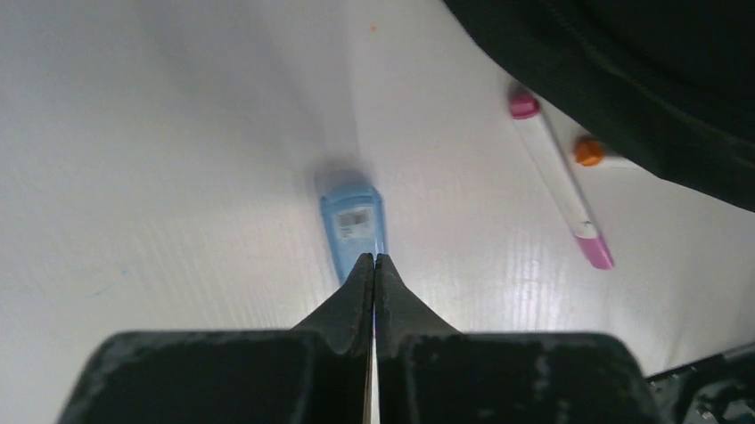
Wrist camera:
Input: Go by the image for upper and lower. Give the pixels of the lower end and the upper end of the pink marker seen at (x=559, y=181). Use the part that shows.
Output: (x=605, y=270) and (x=515, y=97)
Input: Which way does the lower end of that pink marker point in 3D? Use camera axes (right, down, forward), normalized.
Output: (0.59, 0.65, 0.47)
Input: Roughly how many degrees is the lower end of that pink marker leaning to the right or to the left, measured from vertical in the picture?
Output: right by 27°
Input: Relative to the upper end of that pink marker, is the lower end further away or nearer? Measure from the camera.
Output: further away
